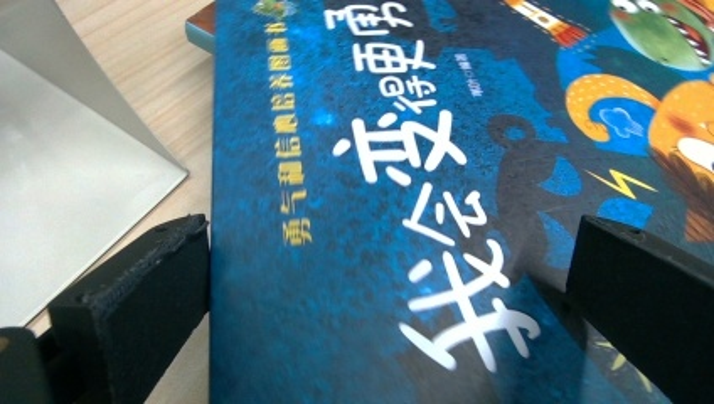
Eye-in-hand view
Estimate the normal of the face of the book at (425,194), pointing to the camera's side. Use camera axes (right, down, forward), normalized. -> x=0.10, y=-0.48, z=-0.87
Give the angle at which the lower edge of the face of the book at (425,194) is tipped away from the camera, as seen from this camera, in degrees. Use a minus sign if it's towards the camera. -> -31
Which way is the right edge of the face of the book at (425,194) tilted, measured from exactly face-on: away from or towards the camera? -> Away
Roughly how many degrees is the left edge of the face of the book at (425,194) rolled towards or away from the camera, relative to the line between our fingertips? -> 6° towards
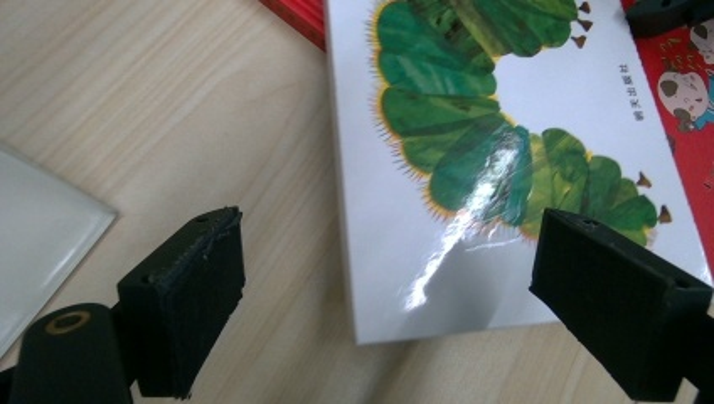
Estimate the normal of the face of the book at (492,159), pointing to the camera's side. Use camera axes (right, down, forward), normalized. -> x=0.14, y=-0.22, z=-0.97
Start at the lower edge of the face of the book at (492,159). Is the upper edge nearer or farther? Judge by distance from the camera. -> Farther
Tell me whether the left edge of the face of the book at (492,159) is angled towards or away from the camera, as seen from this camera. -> Towards
